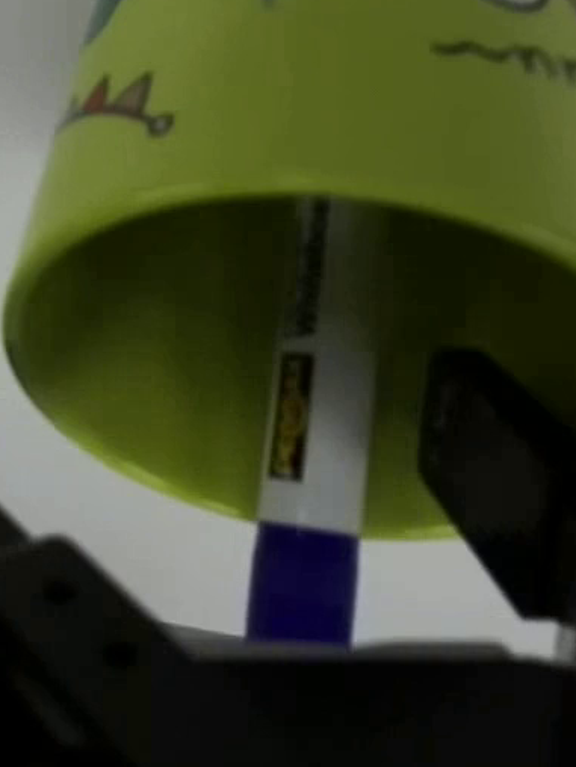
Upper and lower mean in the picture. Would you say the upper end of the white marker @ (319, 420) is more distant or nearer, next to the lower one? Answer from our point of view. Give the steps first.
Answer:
Ends: upper (341, 202); lower (297, 647)
Axis, lower to upper (right, down, forward): [0.11, -0.95, 0.30]
Result: More distant.
